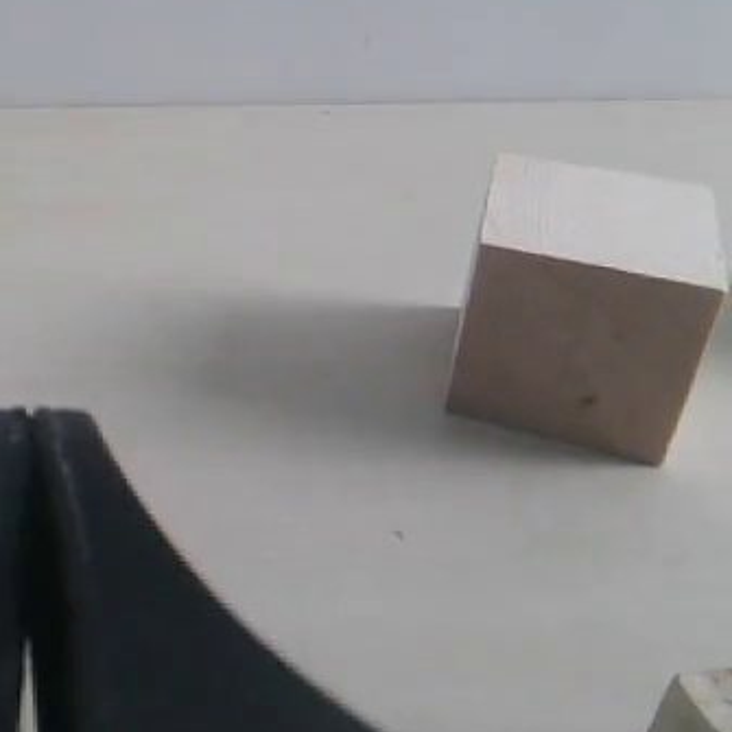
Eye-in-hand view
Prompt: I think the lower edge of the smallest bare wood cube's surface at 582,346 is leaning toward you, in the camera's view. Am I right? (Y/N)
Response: N

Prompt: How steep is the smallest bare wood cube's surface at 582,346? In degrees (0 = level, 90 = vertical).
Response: 89°.

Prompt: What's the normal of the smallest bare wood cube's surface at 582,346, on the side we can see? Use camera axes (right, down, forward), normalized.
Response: [-0.18, 0.56, -0.81]

